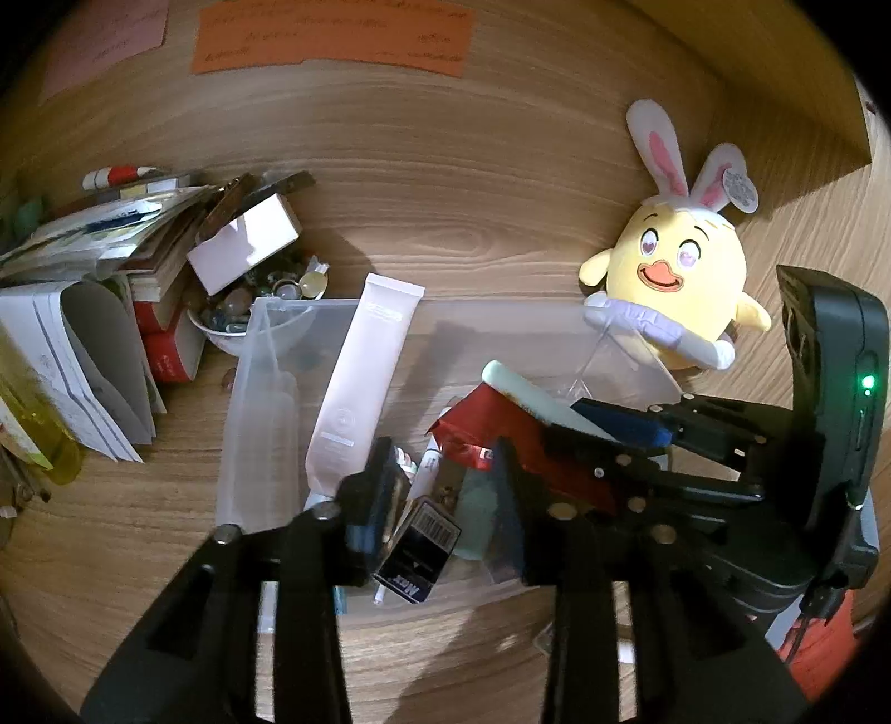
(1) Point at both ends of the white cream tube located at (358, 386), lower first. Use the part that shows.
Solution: (323, 496) and (400, 278)
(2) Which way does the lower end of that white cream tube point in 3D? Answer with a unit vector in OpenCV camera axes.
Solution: x=-0.27, y=0.91, z=-0.31
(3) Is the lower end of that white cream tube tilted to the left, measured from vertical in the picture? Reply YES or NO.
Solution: YES
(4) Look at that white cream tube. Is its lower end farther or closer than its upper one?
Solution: Closer
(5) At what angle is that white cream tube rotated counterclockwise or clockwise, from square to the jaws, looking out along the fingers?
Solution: 19° CW
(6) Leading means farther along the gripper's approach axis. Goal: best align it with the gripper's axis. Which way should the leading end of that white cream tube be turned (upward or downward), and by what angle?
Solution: Turn it 56° down
